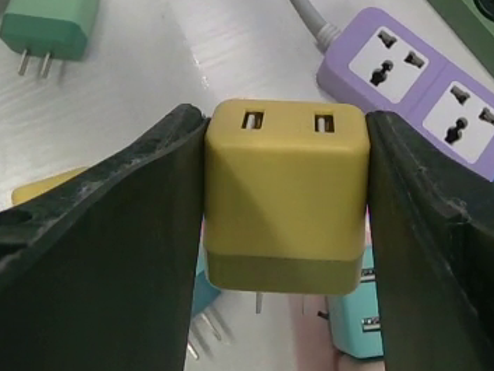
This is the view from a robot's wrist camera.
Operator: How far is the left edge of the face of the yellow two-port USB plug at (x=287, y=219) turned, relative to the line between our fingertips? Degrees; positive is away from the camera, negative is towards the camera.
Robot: 2
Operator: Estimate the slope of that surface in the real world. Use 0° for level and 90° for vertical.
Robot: 37 degrees
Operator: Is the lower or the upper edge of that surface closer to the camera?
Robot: the upper edge
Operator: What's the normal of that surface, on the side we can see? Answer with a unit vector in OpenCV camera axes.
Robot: (-0.12, 0.46, -0.88)
